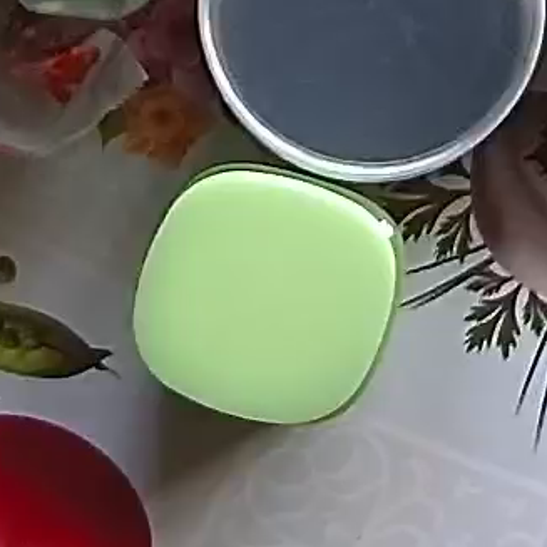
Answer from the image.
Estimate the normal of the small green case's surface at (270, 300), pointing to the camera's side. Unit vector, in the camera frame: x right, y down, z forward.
(-0.04, 0.00, -1.00)
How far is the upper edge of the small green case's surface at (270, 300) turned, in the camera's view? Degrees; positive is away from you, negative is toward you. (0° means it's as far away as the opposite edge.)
-2
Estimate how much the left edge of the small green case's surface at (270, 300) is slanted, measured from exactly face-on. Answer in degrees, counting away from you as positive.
2
